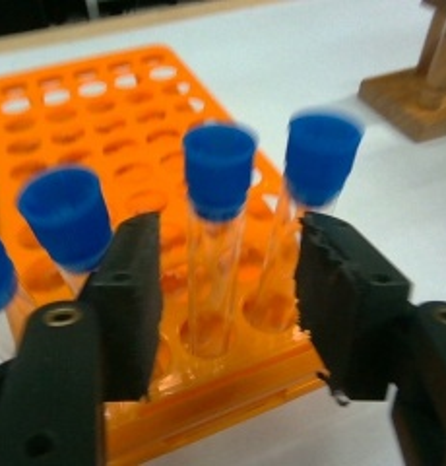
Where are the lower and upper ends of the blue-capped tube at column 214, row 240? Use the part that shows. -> column 207, row 356 and column 221, row 124
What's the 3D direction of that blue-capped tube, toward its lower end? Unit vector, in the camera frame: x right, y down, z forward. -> (-0.06, 0.68, 0.73)
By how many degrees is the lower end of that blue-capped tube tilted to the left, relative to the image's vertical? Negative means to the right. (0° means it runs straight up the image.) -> 3
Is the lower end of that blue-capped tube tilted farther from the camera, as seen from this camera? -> Yes.
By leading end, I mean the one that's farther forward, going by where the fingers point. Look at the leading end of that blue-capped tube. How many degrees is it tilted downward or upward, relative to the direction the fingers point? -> 61° down.
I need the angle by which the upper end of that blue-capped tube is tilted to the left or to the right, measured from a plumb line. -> 3° right.
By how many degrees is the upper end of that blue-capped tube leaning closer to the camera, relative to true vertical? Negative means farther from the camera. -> 0
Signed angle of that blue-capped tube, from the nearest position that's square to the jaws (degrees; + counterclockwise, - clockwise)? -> 0
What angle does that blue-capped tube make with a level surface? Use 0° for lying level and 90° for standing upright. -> 87°.
